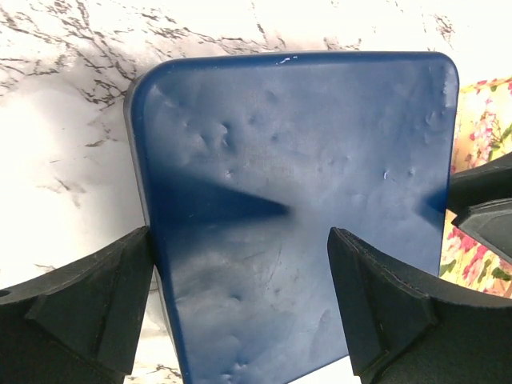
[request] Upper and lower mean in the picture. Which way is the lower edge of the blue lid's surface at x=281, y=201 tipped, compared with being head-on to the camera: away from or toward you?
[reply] away from me
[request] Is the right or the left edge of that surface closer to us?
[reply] the left edge
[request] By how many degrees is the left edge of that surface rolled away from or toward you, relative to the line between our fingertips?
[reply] 25° toward me
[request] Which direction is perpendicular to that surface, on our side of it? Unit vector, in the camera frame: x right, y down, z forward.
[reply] (0.41, 0.24, -0.88)
